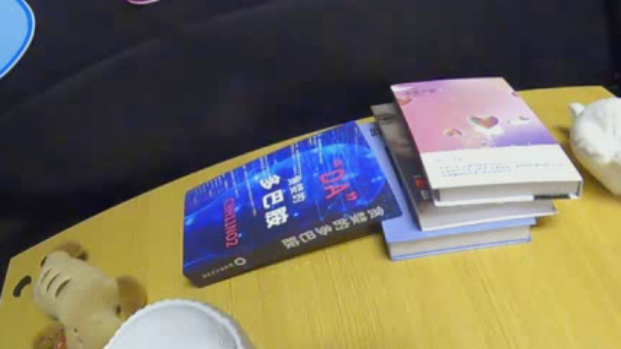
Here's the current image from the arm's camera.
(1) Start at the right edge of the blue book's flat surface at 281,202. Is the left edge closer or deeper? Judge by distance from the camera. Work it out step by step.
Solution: Normal (right, down, forward): (-0.41, -0.68, -0.61)
Result: deeper
